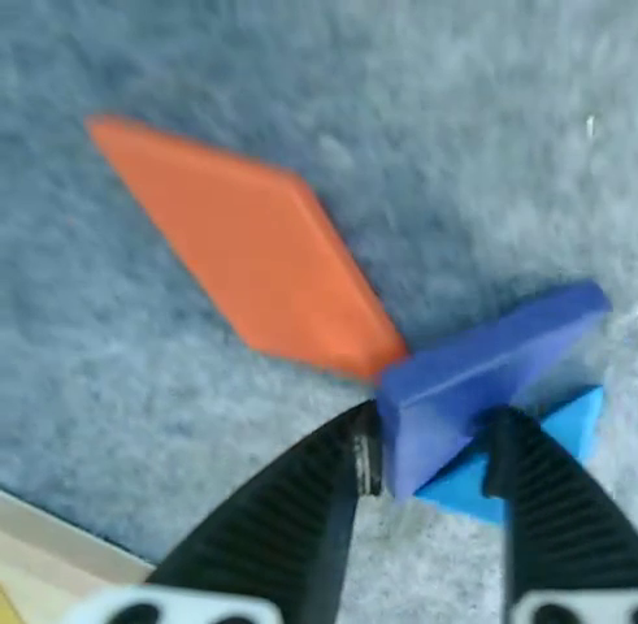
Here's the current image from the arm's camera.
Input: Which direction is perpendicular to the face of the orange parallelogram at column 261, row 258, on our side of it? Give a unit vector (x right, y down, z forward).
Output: [-0.20, 0.42, -0.88]
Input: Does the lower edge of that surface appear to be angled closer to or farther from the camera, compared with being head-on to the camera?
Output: farther
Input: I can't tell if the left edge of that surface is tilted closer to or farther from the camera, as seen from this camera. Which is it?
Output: farther
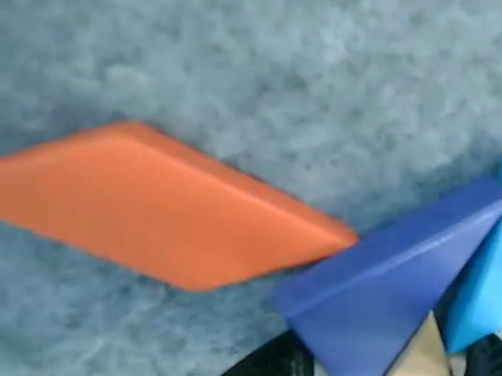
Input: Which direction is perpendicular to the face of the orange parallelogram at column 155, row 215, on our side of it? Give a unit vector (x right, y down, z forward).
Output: [-0.10, 0.39, -0.92]
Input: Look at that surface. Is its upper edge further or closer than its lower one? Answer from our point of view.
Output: closer
